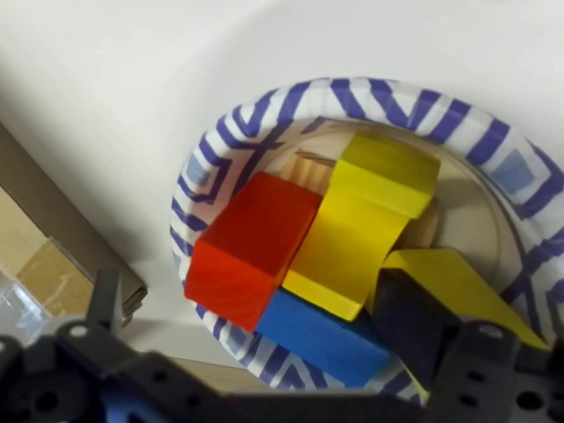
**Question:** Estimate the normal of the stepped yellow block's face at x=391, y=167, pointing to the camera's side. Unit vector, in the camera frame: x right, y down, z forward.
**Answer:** (0.30, -0.77, -0.56)

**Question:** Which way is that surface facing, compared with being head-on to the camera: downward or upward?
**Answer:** Up

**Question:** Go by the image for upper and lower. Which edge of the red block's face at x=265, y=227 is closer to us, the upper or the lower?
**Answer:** Lower

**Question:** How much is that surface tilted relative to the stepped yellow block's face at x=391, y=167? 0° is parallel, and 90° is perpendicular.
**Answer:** 1°

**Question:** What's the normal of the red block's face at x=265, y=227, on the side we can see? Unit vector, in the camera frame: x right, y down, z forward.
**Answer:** (0.32, -0.77, -0.55)

